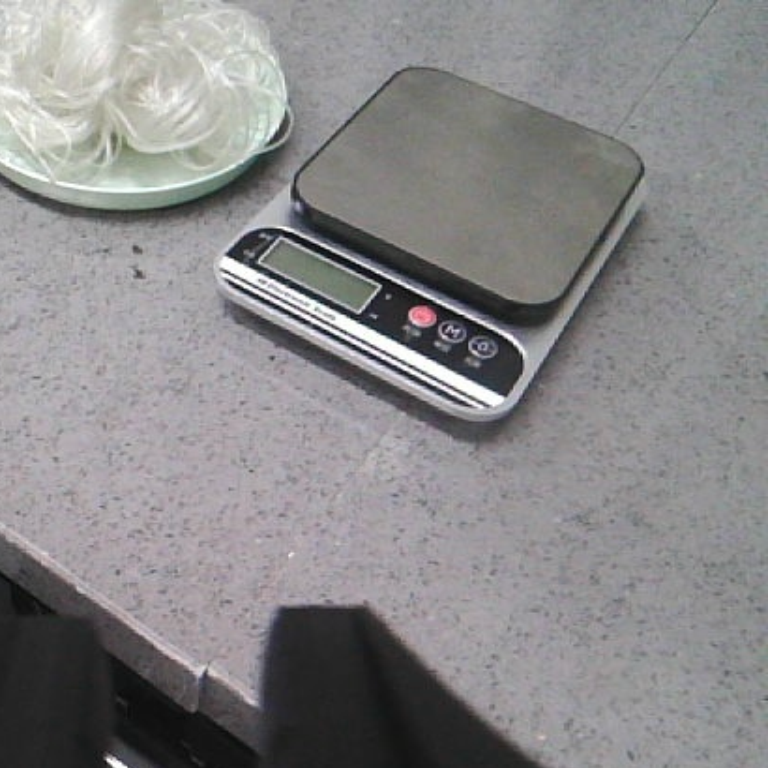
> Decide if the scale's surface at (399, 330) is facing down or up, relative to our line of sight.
up
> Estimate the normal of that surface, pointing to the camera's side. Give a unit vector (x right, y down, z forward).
x=0.18, y=-0.56, z=-0.81
